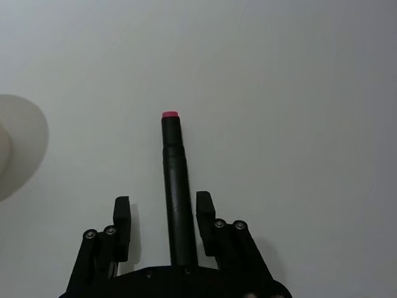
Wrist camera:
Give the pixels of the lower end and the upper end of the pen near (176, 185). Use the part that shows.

(184, 267) and (169, 111)

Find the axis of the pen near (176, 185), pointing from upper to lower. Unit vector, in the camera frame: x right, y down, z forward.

[0.12, 0.90, -0.41]

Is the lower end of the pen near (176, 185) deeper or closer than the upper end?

closer

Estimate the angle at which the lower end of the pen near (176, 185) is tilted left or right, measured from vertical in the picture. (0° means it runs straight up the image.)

right by 5 deg

